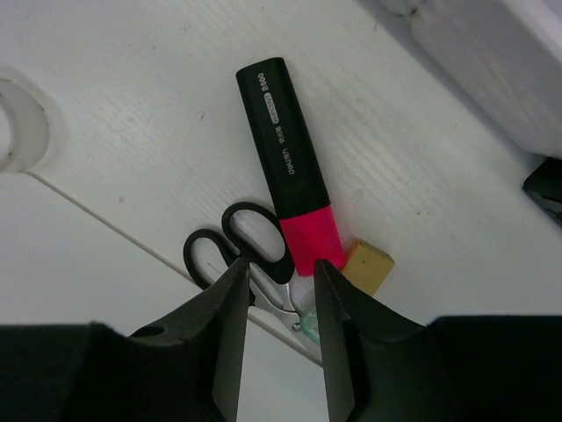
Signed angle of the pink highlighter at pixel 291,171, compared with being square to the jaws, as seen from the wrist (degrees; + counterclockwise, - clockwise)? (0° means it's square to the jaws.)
20
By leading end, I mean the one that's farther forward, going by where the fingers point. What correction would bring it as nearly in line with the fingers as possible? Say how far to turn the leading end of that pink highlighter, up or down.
turn it 53 degrees down
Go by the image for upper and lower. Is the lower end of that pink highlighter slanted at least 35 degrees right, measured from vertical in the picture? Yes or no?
no
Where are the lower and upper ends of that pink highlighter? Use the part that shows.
321,273 and 258,62
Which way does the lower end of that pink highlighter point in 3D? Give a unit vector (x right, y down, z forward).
x=0.29, y=0.94, z=0.17
